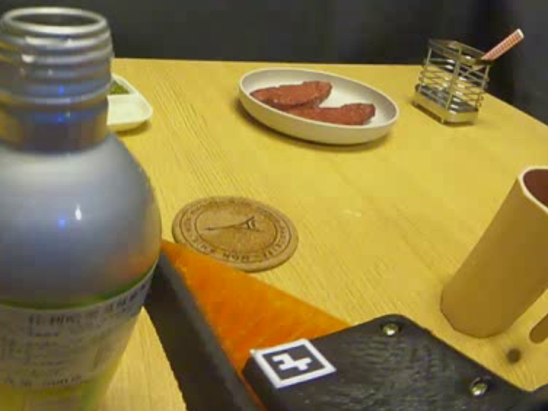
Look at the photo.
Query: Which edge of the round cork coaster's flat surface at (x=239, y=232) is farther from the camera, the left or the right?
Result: Right.
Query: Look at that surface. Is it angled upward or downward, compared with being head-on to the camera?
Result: Up.
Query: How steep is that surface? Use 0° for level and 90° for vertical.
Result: 2°.
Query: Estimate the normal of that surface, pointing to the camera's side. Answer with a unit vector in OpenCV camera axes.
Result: (0.27, -0.75, -0.60)
